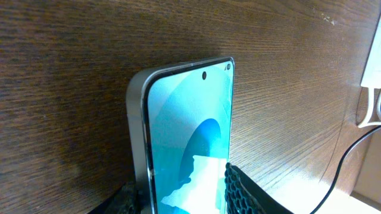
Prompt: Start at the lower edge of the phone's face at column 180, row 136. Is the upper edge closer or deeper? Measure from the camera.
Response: closer

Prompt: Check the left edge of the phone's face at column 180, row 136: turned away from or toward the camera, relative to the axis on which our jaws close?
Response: toward the camera

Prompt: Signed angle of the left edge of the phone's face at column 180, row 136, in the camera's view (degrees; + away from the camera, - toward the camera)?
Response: -47

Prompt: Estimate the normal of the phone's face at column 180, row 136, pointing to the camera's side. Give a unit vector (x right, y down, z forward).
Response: x=0.74, y=0.19, z=-0.65

